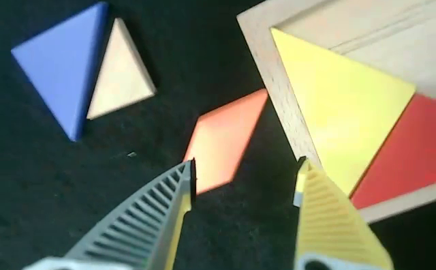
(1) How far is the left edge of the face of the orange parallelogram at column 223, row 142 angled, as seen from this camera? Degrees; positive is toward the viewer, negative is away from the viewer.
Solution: 1
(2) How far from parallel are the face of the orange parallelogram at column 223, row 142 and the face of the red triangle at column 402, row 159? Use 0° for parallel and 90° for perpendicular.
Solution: 0 deg
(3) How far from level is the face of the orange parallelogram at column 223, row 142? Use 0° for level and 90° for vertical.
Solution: 1 deg
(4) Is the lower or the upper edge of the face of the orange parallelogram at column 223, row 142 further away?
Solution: lower
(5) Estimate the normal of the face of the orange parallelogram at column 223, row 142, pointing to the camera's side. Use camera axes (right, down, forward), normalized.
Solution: (0.00, 0.41, -0.91)
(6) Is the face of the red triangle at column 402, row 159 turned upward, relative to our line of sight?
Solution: nope
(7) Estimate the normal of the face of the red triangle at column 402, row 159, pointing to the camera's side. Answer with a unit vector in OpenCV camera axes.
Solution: (0.01, 0.41, -0.91)
